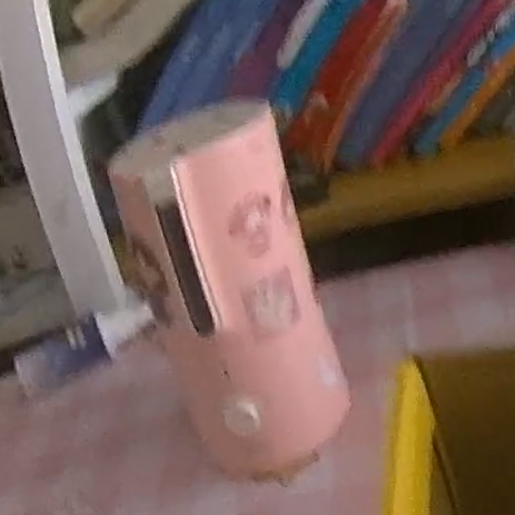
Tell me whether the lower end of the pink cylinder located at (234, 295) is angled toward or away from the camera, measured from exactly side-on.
Away.
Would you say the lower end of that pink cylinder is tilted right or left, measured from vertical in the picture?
Right.
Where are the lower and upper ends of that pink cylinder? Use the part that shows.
(297, 473) and (189, 113)
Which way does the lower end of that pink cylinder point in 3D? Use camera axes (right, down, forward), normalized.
x=0.28, y=0.89, z=0.37
